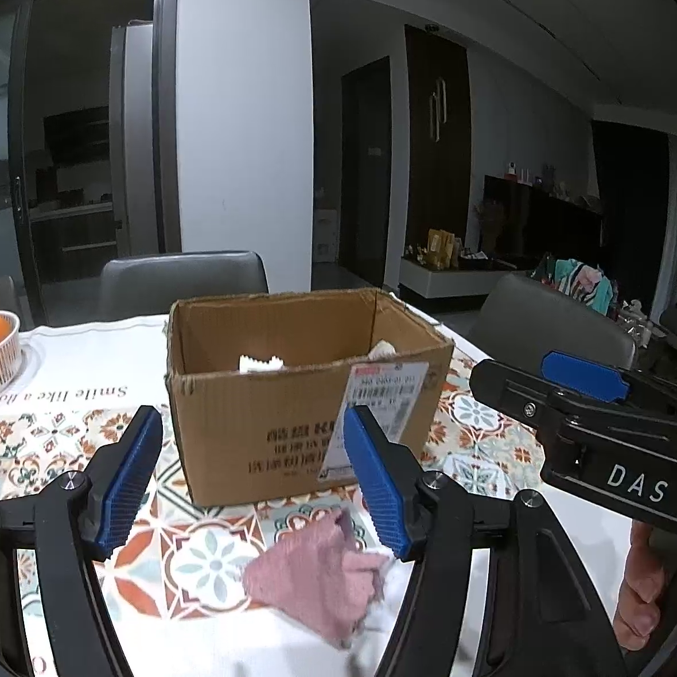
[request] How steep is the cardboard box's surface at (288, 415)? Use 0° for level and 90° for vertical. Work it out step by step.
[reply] Normal (right, down, forward): x=0.37, y=0.46, z=-0.81
Up: x=0.09, y=-0.89, z=-0.45
Result: 89°
